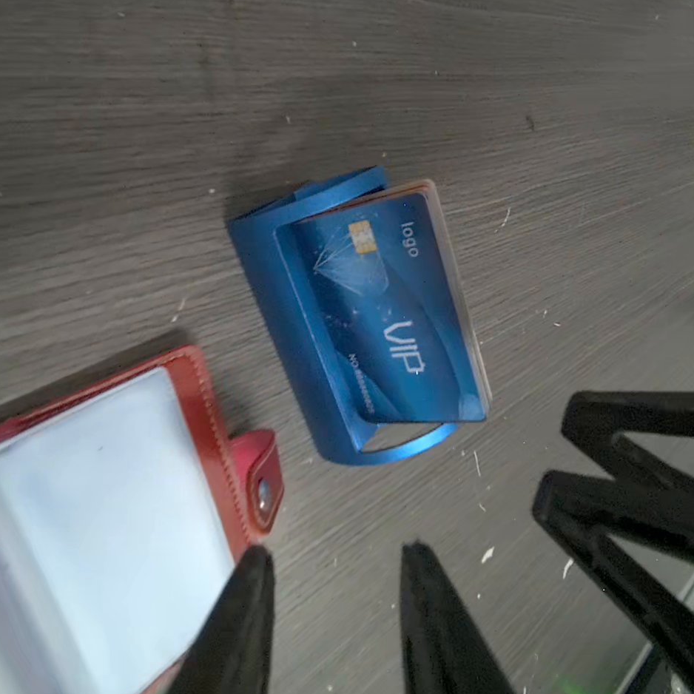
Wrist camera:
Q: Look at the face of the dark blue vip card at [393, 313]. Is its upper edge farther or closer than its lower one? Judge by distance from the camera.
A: Closer
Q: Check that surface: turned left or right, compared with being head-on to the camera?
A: Left
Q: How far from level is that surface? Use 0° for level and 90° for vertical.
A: 61°
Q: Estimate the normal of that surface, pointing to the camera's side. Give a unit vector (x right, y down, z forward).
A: [-0.31, 0.50, -0.81]
